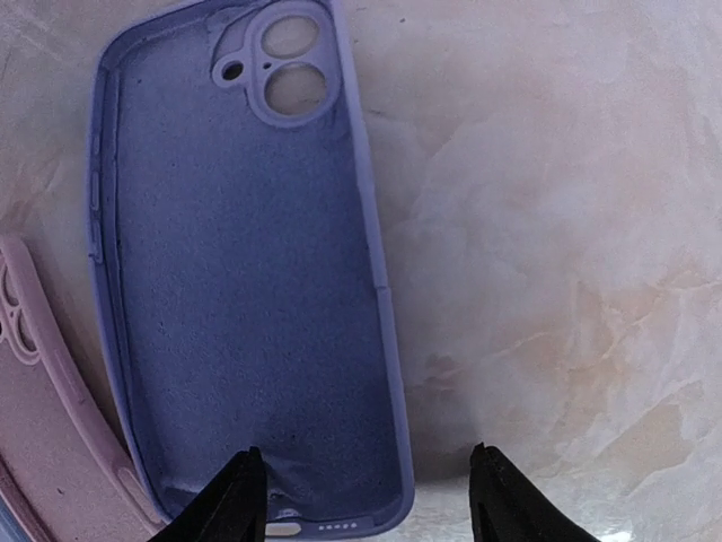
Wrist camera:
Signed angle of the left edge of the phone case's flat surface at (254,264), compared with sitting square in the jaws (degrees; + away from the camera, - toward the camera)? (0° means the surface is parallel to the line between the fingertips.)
2
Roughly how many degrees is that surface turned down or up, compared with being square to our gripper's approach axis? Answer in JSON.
{"direction": "up", "degrees": 26}
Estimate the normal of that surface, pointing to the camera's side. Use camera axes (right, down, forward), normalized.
[-0.04, 0.01, -1.00]
